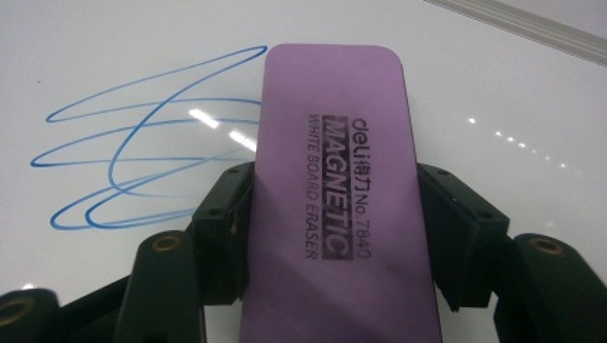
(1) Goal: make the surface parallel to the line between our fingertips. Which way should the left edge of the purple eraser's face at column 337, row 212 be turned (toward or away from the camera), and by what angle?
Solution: 0°
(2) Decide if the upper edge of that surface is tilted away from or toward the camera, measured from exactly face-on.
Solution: Away from the camera
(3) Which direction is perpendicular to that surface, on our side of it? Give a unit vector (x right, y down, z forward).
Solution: [0.00, -0.32, -0.95]
